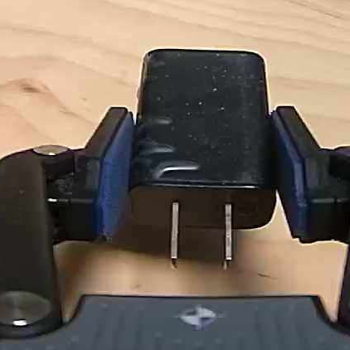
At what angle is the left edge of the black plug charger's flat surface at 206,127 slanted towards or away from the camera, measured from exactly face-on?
away by 1 deg
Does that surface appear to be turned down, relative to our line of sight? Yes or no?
no
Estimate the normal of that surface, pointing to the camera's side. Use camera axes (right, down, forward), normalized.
(-0.06, -0.58, -0.81)
